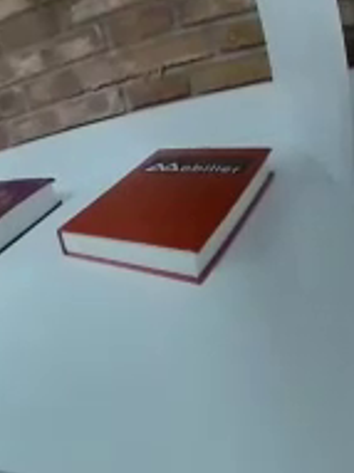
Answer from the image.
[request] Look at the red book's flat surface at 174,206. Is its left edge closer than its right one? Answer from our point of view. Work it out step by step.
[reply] Normal (right, down, forward): [-0.11, -0.85, -0.52]
Result: Nope
